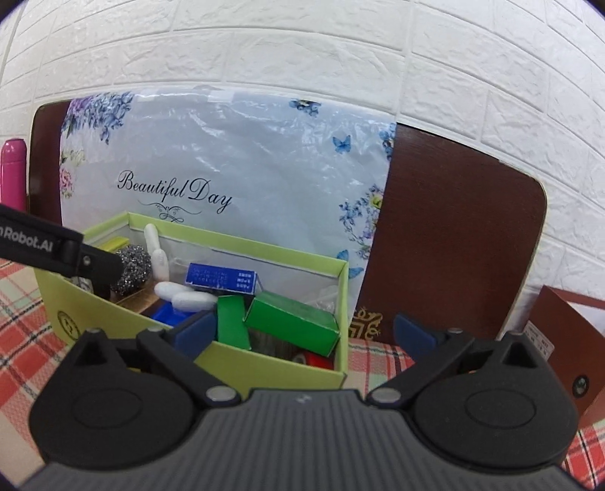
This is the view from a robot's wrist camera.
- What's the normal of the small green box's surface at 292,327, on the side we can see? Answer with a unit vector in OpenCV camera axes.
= [-0.05, 0.02, -1.00]
